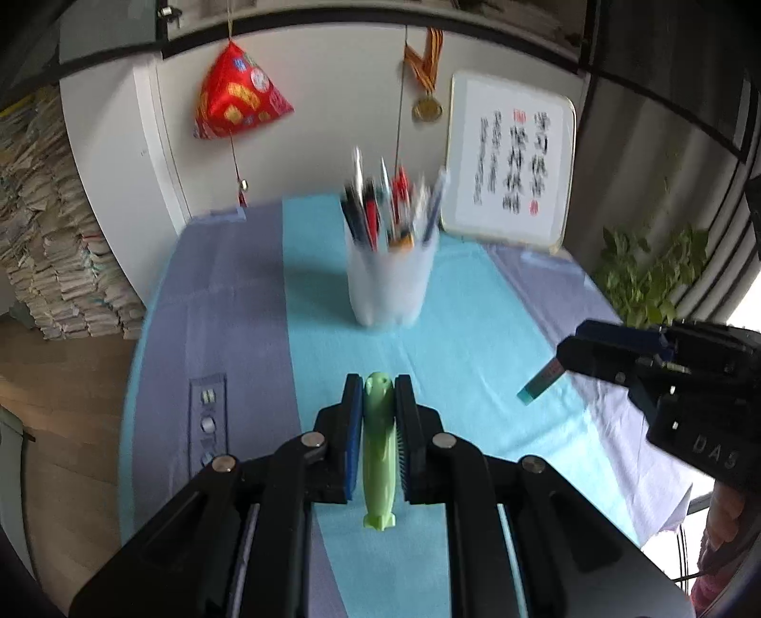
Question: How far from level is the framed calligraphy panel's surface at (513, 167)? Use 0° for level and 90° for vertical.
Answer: 65 degrees

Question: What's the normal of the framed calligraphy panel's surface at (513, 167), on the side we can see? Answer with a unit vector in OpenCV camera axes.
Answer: x=-0.06, y=0.40, z=-0.91

